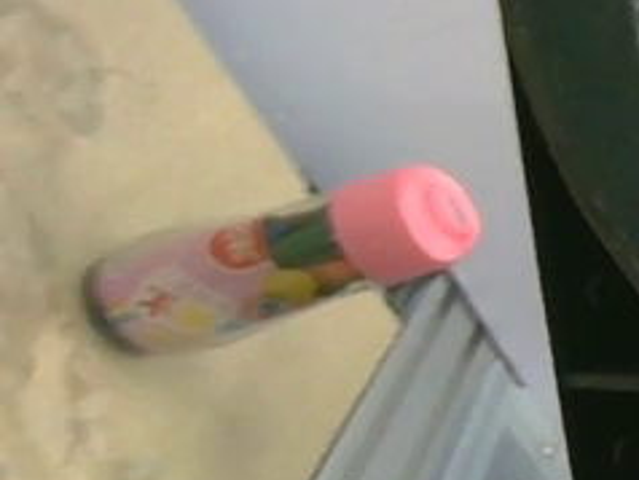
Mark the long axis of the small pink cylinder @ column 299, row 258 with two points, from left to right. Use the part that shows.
column 93, row 320 and column 473, row 206
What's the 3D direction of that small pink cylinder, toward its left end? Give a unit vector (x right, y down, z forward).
(-0.83, 0.32, 0.45)
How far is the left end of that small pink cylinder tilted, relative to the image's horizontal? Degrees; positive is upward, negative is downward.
-17
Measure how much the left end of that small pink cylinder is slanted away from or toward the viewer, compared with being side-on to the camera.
Away from the viewer by 28°.
